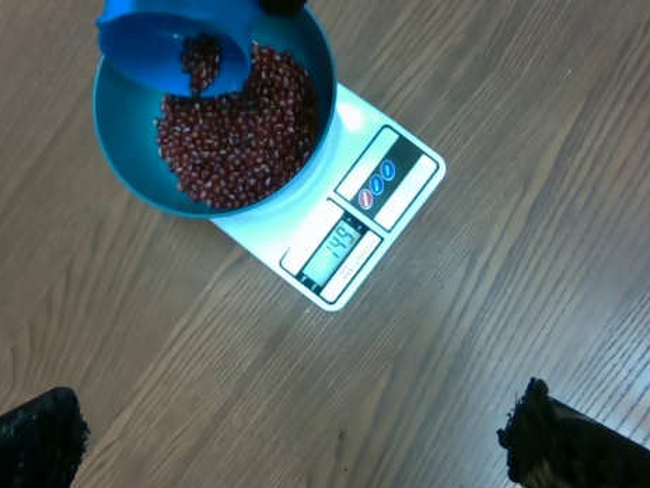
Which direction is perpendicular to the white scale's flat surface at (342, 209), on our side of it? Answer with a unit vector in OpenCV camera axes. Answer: [-0.06, -0.04, -1.00]
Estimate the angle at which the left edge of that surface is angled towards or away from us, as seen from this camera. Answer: away by 1 deg
